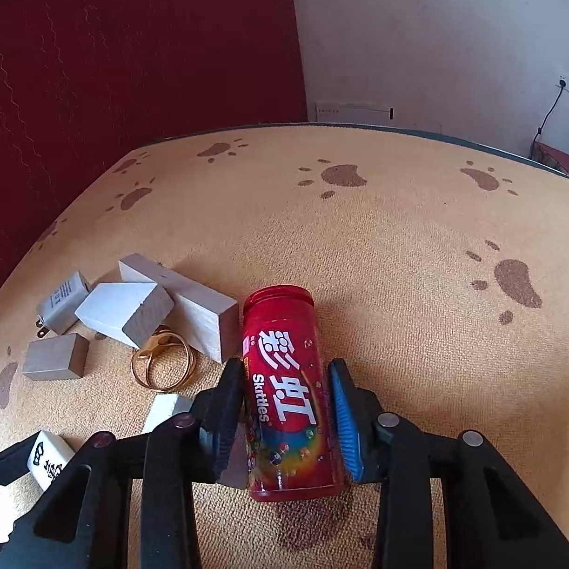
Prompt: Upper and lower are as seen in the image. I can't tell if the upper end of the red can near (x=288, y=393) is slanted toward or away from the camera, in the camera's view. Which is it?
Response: away

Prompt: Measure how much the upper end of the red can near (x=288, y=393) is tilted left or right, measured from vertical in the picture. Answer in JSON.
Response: {"direction": "left", "degrees": 7}

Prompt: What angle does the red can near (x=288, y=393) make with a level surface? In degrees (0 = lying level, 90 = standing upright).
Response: 2 deg

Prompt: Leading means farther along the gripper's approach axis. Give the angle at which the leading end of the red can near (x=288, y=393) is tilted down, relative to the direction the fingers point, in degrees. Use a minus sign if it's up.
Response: -38

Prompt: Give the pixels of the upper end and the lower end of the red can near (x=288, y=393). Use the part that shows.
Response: (x=276, y=285) and (x=301, y=499)

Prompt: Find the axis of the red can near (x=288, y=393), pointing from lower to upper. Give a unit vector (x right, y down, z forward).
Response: [-0.10, -0.78, 0.62]

